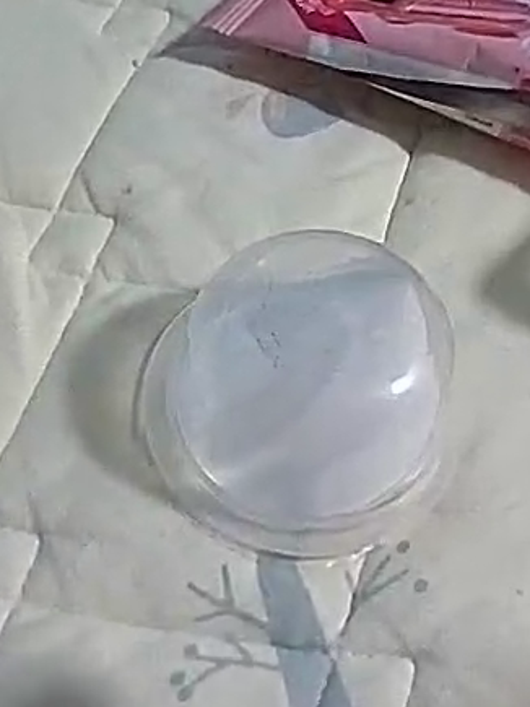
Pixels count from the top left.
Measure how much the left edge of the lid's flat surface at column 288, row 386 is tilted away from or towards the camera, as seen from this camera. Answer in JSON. {"direction": "away", "degrees": 10}
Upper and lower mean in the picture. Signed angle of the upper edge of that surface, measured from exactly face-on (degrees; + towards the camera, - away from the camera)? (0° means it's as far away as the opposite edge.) -8
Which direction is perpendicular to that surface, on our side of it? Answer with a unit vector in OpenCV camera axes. x=-0.19, y=-0.17, z=-0.97
